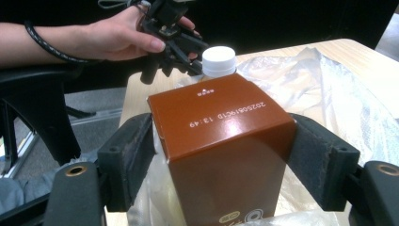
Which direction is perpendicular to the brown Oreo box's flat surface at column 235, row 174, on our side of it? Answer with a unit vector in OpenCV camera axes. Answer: x=0.35, y=0.51, z=-0.79
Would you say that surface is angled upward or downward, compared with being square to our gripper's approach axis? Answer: downward
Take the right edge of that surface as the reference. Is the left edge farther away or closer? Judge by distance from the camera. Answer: closer
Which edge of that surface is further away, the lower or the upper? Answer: the lower edge
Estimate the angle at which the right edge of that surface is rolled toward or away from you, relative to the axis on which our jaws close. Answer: away from me by 20 deg
